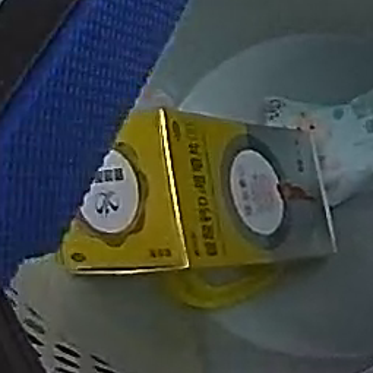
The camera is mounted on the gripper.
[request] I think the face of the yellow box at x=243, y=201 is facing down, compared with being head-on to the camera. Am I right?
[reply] Nope.
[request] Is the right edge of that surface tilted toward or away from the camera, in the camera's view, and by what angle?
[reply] Away by 56 deg.
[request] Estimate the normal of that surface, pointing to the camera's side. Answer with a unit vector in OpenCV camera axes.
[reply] [0.79, -0.14, -0.60]
